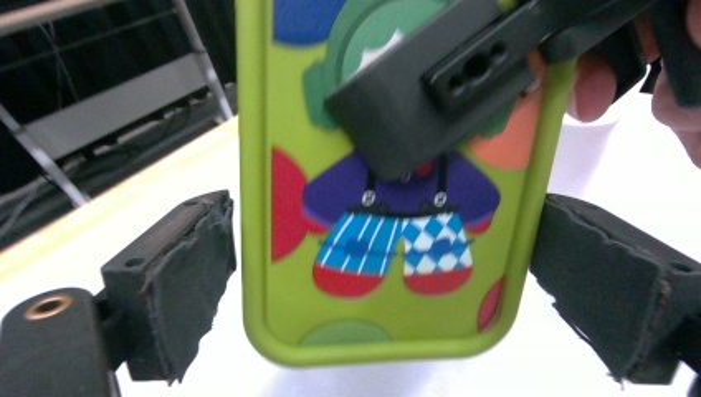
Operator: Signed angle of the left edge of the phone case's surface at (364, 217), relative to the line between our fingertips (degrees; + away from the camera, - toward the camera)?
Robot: -7
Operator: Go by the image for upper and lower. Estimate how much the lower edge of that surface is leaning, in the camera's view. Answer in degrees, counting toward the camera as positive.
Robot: -20
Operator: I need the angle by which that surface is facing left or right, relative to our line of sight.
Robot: 10 degrees right
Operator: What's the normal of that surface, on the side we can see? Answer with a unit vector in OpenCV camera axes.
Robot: x=0.13, y=0.29, z=-0.95
